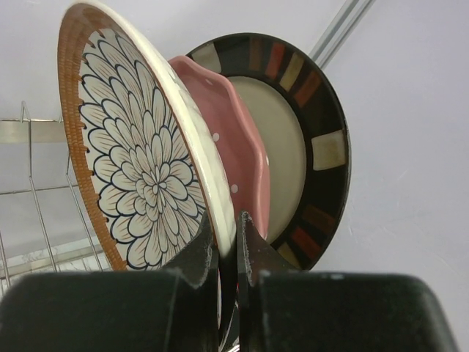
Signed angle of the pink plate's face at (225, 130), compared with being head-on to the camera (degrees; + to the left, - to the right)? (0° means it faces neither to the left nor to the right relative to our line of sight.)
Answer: 42
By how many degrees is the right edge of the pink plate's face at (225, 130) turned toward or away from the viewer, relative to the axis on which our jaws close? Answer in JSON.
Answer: {"direction": "toward", "degrees": 41}
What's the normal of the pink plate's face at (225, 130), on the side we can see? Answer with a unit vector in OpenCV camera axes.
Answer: x=-0.65, y=0.03, z=-0.76
